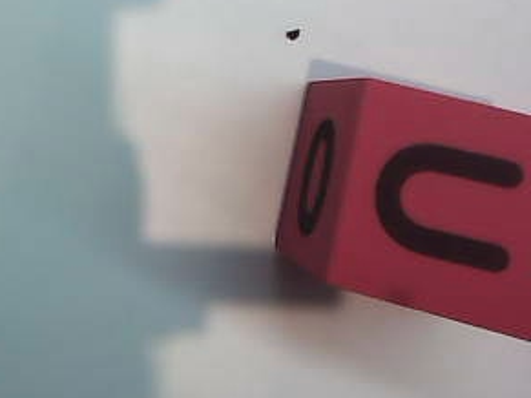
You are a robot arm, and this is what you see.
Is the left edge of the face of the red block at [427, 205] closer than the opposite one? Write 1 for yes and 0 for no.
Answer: 1
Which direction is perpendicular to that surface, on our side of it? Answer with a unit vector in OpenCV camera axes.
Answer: x=0.20, y=0.10, z=-0.97
